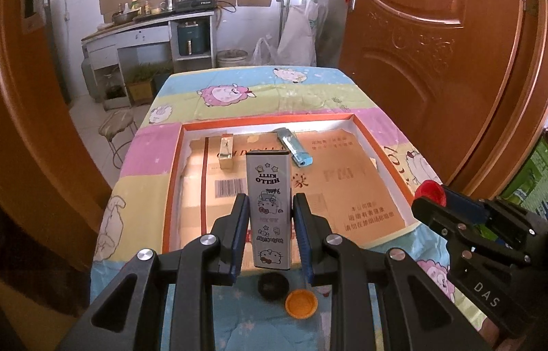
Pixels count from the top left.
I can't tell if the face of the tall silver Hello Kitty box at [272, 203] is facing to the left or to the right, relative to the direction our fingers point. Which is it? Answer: To the left.
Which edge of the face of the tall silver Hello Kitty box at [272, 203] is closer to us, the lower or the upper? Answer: The upper edge.
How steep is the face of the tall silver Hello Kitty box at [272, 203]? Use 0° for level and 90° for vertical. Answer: 55°.
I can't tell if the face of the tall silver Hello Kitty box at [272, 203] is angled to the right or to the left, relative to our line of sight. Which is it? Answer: To the left.
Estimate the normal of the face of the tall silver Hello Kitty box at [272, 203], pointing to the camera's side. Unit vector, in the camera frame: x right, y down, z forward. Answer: x=-0.17, y=0.20, z=-0.96
